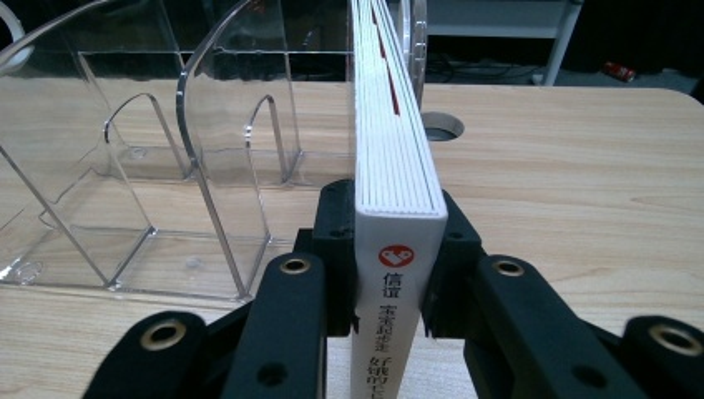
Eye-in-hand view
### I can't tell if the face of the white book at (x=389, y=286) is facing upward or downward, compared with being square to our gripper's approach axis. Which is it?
downward

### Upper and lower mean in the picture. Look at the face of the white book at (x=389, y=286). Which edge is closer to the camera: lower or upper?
the upper edge

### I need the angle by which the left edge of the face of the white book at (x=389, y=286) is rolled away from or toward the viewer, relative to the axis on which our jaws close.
0 degrees

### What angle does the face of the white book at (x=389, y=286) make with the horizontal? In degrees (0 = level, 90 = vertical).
82 degrees

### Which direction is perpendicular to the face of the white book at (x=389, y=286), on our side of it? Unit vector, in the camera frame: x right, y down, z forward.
[-0.01, 0.57, -0.82]

